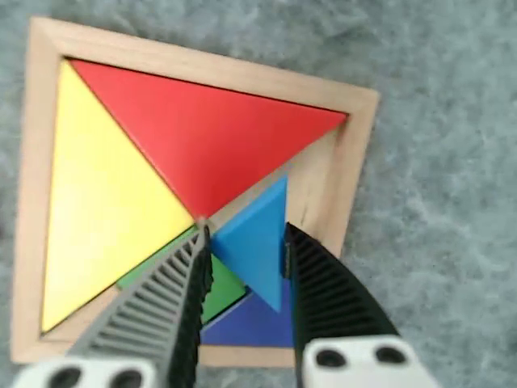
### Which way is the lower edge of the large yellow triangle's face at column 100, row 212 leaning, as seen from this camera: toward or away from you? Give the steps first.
Normal (right, down, forward): (0.19, 0.19, -0.96)
Result: away from me

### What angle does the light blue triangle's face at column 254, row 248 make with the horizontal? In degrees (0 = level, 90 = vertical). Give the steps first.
Normal (right, down, forward): (-0.26, 0.20, -0.95)
Up: (0.26, 0.18, -0.95)
Result: 30 deg

